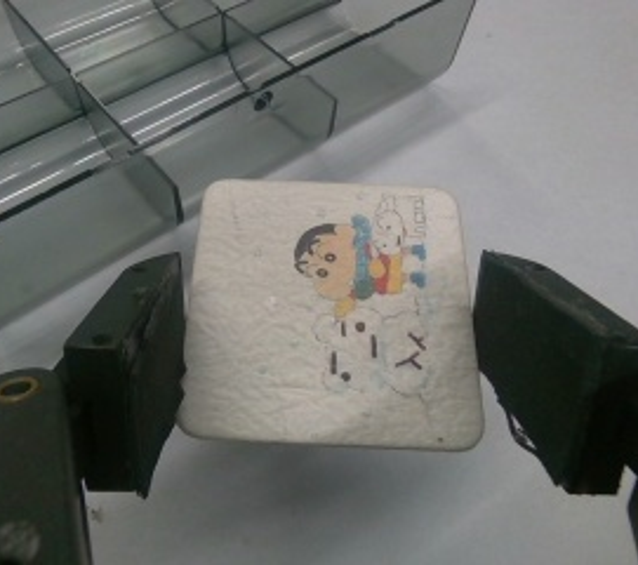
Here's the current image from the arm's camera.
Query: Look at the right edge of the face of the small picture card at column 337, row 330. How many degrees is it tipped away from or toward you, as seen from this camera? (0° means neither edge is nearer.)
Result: 6 degrees away from me
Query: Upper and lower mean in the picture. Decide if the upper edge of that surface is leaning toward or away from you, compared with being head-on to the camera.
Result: Away from me
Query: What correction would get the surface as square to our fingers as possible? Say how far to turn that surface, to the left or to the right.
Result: 0 degrees
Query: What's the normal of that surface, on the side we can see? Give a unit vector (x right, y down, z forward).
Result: x=0.07, y=-0.40, z=-0.92
